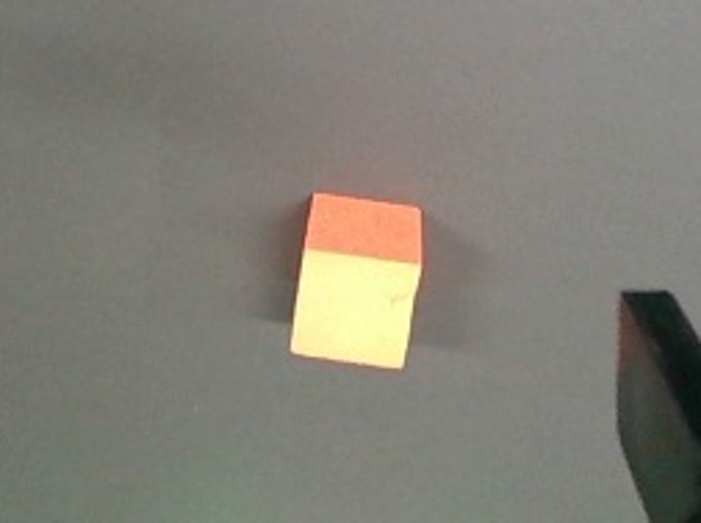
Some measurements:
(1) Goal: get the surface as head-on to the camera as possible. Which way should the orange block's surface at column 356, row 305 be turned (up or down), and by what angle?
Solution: Turn it up by 32 degrees.
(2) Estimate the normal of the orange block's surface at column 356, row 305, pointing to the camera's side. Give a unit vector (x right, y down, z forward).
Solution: x=-0.02, y=0.50, z=-0.87
